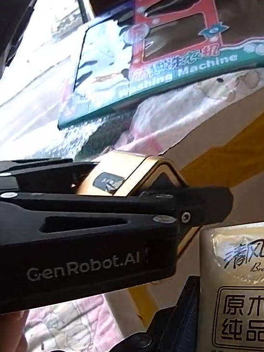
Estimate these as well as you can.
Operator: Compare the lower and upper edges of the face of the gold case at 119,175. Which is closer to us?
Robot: The lower edge
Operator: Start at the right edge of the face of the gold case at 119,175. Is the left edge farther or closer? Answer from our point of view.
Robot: Farther
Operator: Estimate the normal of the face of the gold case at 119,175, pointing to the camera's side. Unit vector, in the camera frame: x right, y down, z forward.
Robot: x=-0.58, y=-0.66, z=-0.48
